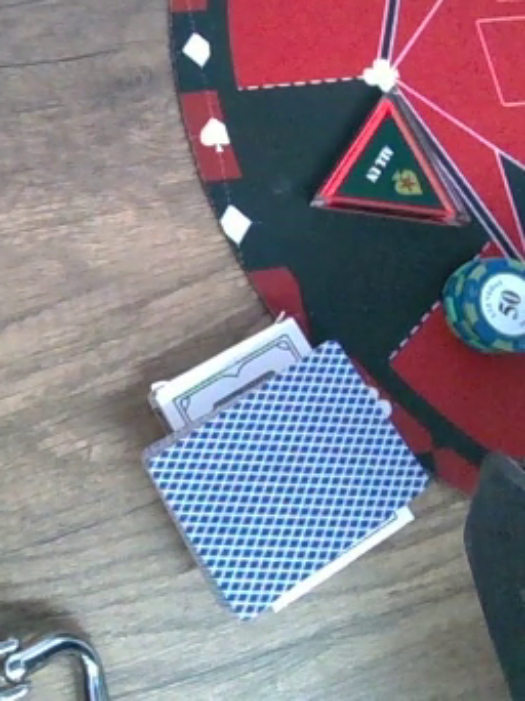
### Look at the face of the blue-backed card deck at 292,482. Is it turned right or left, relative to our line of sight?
Right

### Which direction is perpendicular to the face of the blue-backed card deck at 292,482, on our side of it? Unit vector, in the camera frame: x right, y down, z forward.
(0.27, -0.12, -0.95)

